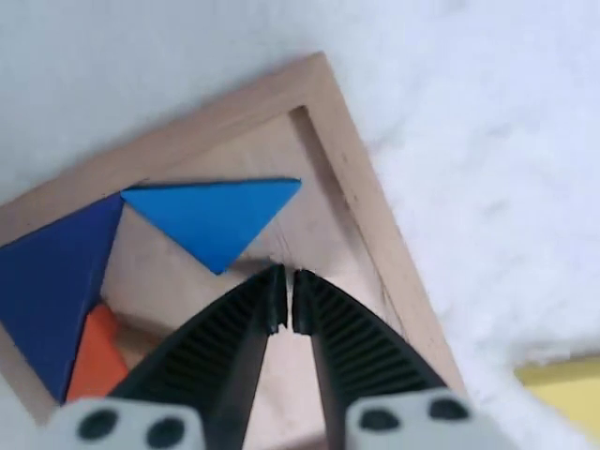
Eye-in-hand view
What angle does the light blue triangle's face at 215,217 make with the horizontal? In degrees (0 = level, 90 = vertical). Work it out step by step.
Normal (right, down, forward): (0.04, 0.27, -0.96)
Up: (0.05, 0.22, -0.97)
Result: 3°

